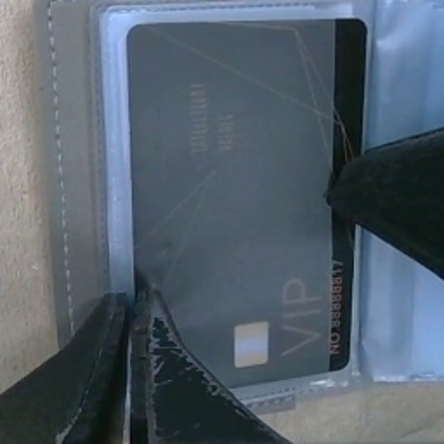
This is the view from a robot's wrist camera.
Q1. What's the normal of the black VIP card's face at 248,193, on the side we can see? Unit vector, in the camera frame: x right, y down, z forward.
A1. [0.30, 0.23, -0.93]

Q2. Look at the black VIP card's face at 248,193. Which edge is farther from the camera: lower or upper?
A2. the lower edge

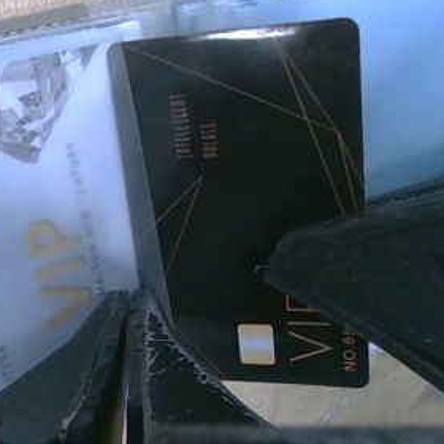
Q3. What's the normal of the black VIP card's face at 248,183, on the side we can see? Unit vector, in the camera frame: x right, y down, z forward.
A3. [-0.12, 0.33, -0.94]

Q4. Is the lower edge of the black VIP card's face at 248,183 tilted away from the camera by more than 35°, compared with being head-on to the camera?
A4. nope

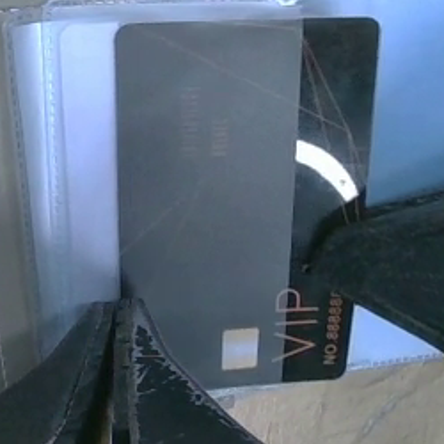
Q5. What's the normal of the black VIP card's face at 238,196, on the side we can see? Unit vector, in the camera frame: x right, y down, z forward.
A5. [0.34, 0.34, -0.87]

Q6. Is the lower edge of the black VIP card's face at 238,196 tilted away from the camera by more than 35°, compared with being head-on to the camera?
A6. nope

